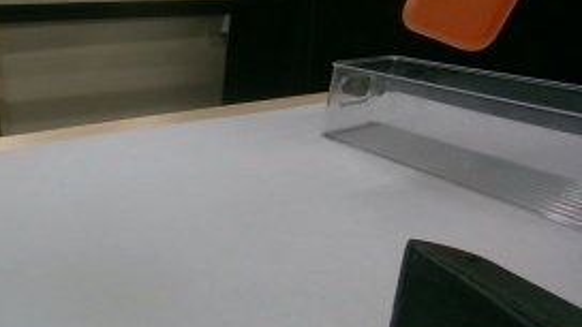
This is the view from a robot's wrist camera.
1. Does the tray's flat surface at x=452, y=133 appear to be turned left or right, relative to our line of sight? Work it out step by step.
Normal (right, down, forward): [-0.69, 0.20, -0.70]
Result: Left.
